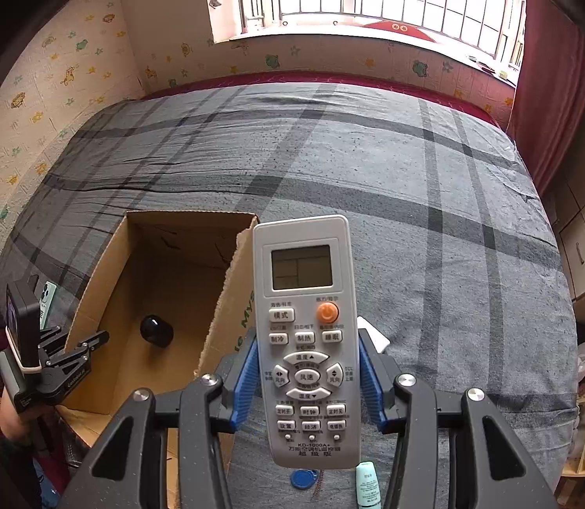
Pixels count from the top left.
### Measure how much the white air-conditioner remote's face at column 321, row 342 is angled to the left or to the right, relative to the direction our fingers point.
To the left by 6 deg.

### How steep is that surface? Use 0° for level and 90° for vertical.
19 deg.

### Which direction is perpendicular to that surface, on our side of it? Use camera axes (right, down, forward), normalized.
[-0.16, -0.24, -0.96]

